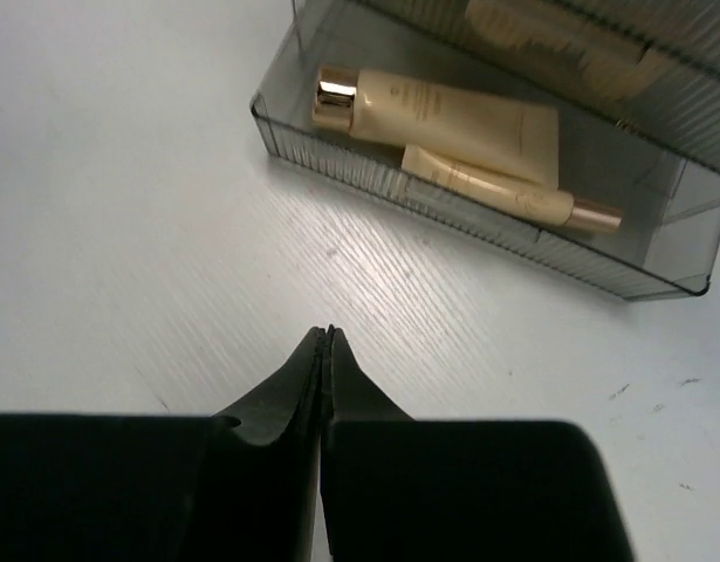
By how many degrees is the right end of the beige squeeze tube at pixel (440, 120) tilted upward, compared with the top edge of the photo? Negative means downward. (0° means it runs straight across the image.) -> -13
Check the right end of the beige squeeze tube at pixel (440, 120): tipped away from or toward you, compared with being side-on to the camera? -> Away.
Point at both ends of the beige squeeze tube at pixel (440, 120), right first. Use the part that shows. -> (572, 151) and (314, 91)
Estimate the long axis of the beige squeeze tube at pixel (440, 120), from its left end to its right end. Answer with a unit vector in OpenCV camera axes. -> (0.97, 0.18, 0.13)
